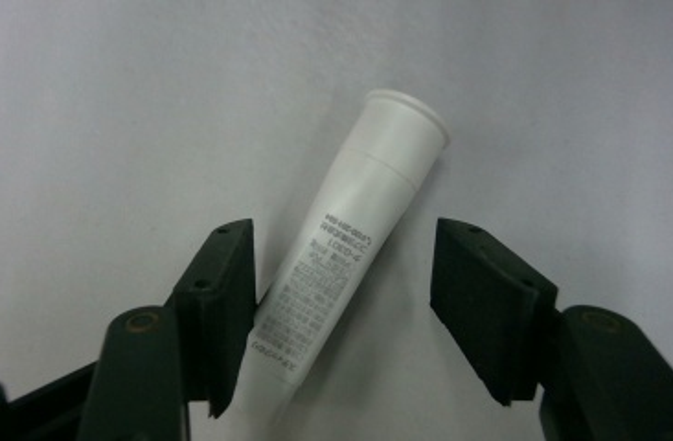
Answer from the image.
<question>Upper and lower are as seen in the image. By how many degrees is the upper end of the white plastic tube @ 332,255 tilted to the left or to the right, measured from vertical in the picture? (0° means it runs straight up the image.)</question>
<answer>29° to the right</answer>
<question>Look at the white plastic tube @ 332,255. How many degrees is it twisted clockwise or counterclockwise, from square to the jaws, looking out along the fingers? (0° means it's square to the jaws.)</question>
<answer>30° clockwise</answer>
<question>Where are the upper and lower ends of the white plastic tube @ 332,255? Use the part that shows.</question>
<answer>417,100 and 242,417</answer>
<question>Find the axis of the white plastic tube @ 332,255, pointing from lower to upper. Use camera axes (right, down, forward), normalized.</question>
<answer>[0.48, -0.88, 0.00]</answer>
